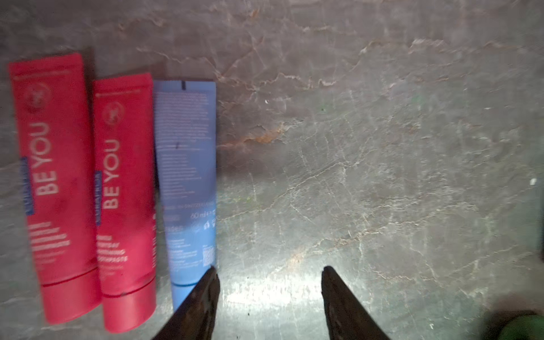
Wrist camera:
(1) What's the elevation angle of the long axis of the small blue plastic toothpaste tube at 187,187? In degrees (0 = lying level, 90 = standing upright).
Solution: 9°
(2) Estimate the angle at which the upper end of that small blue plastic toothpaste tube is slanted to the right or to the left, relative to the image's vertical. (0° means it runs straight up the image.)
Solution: left by 3°
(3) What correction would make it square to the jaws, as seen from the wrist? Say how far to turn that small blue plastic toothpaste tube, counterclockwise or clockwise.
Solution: turn it CW by 6°
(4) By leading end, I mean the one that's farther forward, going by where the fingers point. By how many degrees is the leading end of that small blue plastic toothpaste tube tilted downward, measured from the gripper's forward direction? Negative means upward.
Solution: -58
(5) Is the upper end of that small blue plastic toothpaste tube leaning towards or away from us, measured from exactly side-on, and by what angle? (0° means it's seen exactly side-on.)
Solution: away by 2°
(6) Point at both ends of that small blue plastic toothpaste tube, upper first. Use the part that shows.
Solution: 181,77 and 193,304
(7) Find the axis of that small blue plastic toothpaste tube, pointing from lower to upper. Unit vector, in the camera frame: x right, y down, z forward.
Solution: [-0.09, -0.99, 0.08]
